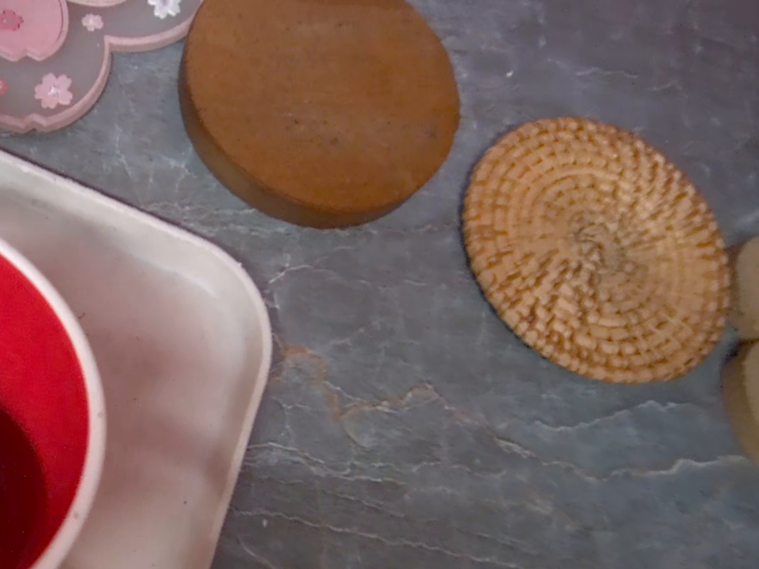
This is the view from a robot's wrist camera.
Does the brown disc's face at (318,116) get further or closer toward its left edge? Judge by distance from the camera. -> closer
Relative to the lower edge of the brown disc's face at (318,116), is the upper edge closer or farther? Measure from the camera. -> farther
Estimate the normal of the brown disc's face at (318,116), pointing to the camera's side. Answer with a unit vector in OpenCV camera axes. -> [0.53, -0.42, -0.74]
